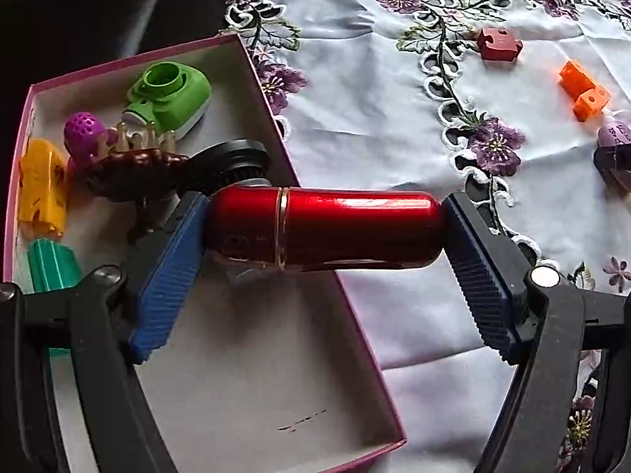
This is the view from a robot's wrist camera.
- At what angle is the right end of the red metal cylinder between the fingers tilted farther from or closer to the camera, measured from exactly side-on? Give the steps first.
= Ends: right (444, 230); left (205, 222)
Axis, left to right (right, down, forward): [1.00, 0.04, 0.01]
Result: 2 deg farther
